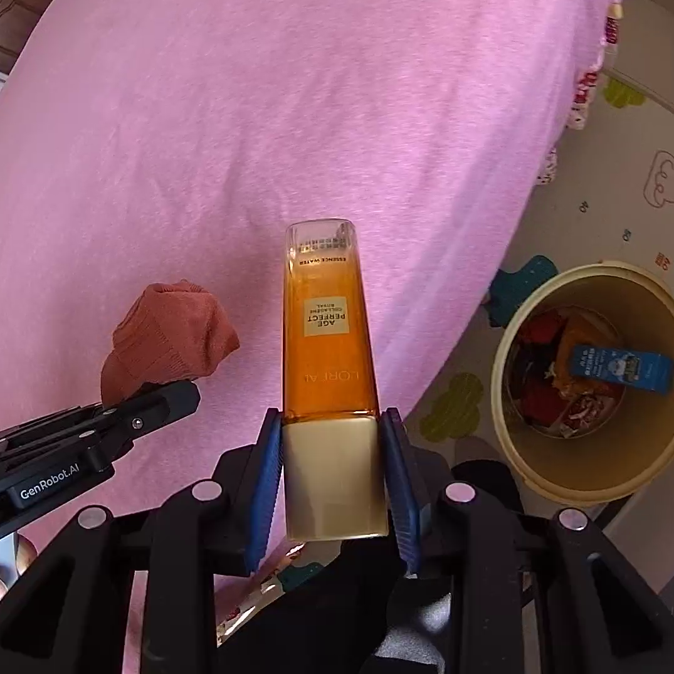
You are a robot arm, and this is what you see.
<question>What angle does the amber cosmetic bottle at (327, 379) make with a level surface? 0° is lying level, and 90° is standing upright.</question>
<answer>22°</answer>
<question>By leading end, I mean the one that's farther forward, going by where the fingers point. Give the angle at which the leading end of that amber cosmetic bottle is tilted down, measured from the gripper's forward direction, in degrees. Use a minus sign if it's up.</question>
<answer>-47</answer>
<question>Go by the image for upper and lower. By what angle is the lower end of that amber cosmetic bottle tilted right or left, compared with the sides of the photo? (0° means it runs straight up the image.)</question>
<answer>3° right</answer>
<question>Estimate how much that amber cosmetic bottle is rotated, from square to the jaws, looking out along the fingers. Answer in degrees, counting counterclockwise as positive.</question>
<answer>4</answer>
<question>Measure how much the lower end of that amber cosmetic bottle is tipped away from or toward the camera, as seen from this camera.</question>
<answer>24° toward</answer>
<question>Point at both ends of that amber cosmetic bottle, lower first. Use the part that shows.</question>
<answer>(335, 539) and (320, 219)</answer>
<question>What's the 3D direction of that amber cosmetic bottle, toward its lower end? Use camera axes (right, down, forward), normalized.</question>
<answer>[0.05, 0.90, -0.44]</answer>
